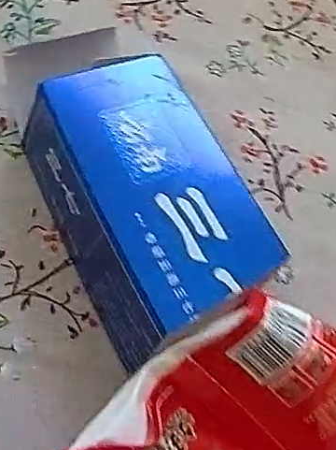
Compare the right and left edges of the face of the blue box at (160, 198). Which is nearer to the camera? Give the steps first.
Normal (right, down, forward): x=0.22, y=-0.41, z=-0.88
Result: Left

